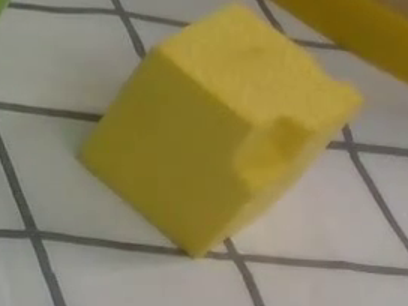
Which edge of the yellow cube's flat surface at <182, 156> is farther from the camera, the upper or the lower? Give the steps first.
Normal (right, down, forward): [-0.45, 0.33, -0.83]
Result: Lower
